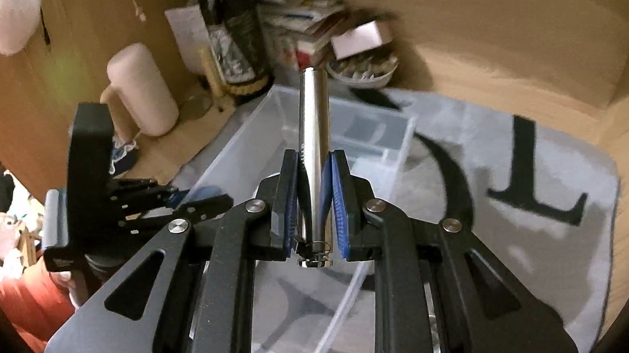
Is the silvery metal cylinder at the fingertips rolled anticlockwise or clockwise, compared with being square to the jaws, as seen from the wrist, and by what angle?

0 degrees

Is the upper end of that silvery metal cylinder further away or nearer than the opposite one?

further away

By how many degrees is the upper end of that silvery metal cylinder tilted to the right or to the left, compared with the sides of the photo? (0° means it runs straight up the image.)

0 degrees

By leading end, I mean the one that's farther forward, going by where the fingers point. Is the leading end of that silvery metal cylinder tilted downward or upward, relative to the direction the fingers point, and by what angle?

46 degrees up

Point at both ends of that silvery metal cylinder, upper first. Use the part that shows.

(314, 67) and (314, 267)

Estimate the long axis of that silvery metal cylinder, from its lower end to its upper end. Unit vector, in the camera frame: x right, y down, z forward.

x=0.00, y=-0.98, z=0.19

